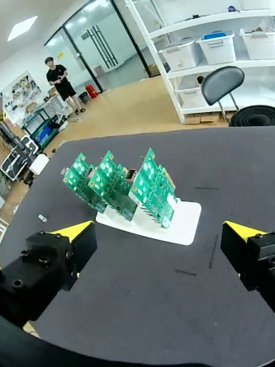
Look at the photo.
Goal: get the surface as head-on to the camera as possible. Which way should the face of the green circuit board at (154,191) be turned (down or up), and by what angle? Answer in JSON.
{"turn": "up", "degrees": 6}

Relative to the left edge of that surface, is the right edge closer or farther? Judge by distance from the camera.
Farther.

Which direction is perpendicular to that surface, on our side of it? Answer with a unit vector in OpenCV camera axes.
(0.79, 0.03, -0.61)

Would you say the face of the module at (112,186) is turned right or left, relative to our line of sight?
Right.

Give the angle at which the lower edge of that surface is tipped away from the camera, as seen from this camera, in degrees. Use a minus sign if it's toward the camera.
5

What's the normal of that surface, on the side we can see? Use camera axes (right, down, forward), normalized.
(0.80, 0.04, -0.60)

